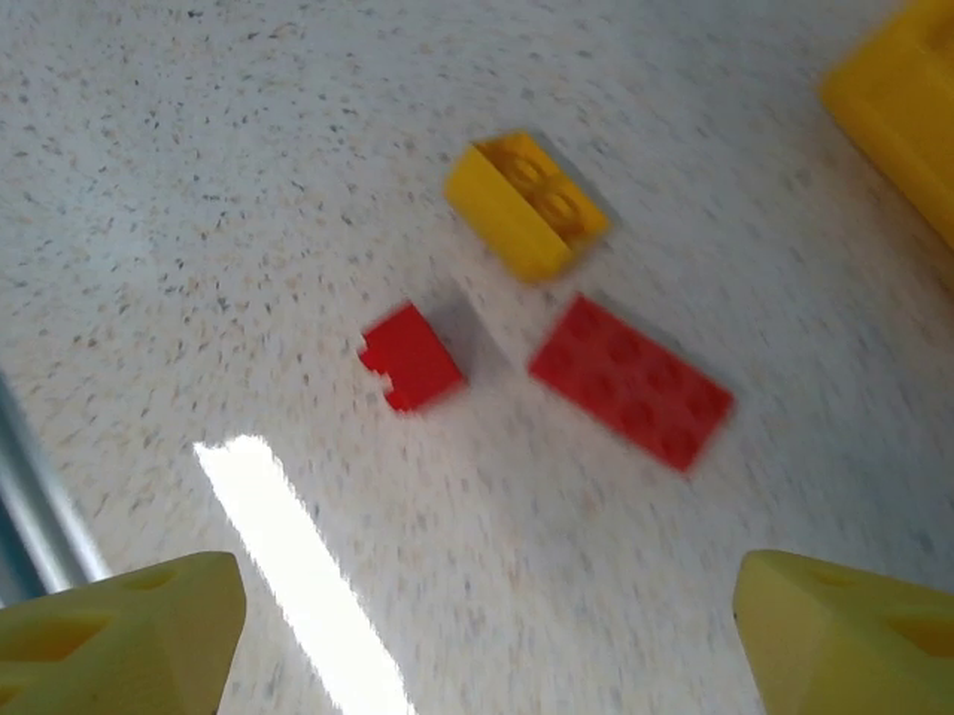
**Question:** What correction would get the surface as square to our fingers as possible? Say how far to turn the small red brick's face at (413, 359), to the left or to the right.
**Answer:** Turn it right by 3 degrees

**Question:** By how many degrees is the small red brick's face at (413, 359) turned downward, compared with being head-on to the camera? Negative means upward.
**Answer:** -4

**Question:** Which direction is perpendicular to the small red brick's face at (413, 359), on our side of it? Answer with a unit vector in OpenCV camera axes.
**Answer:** (-0.06, -0.07, -1.00)

